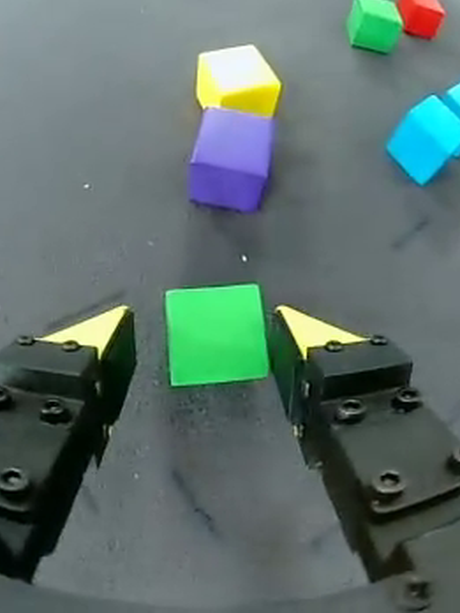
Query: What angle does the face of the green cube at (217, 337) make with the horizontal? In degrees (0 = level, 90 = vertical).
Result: 1°
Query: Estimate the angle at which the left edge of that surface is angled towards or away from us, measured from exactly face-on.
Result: towards us by 4°
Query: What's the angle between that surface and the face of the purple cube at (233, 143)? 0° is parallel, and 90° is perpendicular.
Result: 1°
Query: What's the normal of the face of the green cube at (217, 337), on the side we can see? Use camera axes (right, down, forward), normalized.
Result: (0.10, -0.22, -0.97)
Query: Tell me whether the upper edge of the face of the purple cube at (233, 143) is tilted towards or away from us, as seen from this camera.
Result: away from us
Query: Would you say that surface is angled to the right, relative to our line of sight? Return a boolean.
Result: true
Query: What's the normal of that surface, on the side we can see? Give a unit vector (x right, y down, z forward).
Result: (0.12, -0.22, -0.97)
